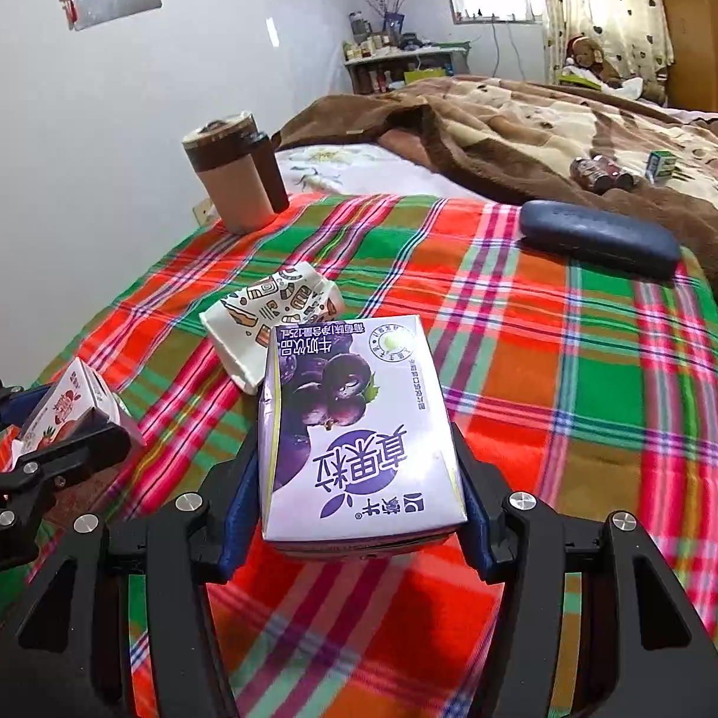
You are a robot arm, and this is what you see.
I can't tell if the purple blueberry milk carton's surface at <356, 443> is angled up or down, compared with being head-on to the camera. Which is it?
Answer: Up.
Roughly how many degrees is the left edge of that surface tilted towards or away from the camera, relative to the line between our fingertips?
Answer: 3 degrees away from the camera.
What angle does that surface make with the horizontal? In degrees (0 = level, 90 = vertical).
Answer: 11 degrees.
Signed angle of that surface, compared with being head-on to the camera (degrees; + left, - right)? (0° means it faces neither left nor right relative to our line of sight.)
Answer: 2
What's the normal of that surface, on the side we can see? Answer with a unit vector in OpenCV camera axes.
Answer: (-0.03, -0.61, -0.79)
